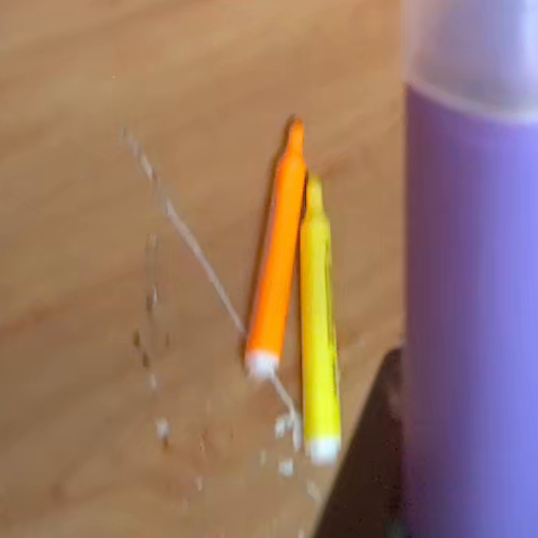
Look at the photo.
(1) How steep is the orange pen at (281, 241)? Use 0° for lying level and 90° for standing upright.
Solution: 1°.
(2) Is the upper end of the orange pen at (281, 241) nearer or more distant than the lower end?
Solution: More distant.
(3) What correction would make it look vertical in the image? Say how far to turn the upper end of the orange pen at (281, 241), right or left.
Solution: Turn it left by 8°.
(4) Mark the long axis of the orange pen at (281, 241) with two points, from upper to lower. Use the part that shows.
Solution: (298, 119) and (261, 376)
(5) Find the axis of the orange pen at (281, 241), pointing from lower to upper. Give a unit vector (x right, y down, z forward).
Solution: [0.11, -0.91, 0.39]
